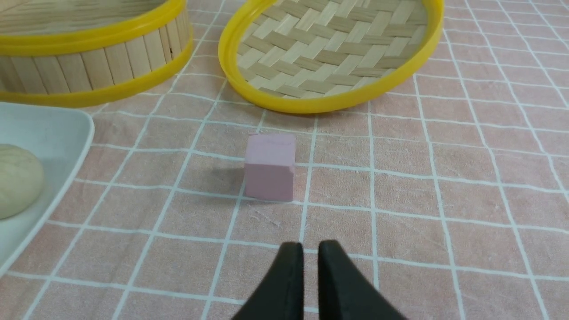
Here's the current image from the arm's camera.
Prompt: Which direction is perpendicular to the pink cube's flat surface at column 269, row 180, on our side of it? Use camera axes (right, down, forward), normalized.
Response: x=-0.10, y=0.66, z=-0.75

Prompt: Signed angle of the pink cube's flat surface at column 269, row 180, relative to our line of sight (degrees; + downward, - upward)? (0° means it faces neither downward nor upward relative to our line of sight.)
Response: 44

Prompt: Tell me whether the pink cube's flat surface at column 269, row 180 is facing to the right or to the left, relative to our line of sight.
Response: Left.

